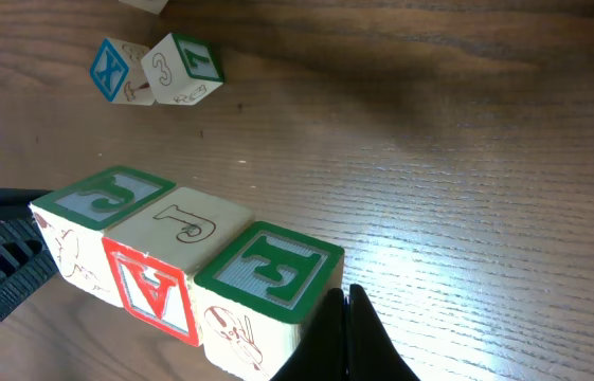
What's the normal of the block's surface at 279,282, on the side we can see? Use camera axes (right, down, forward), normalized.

(0.05, -0.84, -0.54)

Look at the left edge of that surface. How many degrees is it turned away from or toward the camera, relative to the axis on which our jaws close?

Toward by 6°

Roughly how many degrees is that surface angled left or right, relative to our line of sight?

Right by 1°

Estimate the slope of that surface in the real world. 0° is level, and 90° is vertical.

73°

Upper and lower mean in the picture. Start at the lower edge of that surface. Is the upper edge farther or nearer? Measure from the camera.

Farther

